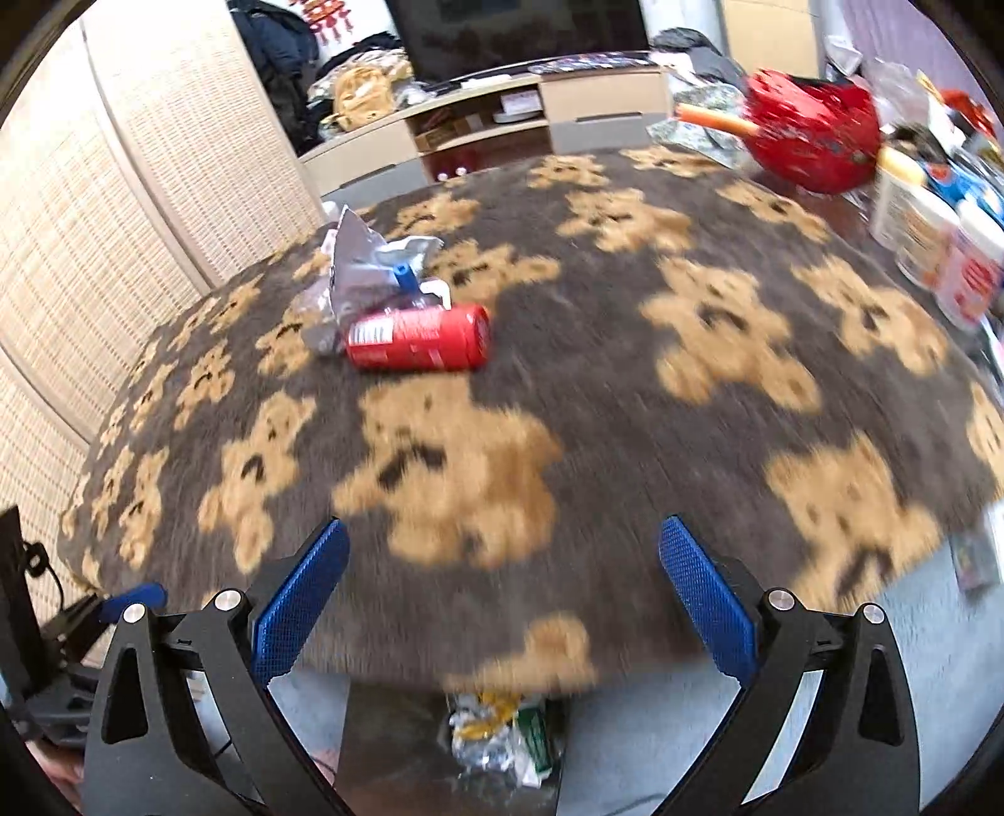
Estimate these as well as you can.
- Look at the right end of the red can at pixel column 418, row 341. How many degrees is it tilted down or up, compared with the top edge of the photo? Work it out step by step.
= Ends: right column 490, row 337; left column 346, row 346
Result: 3 degrees up
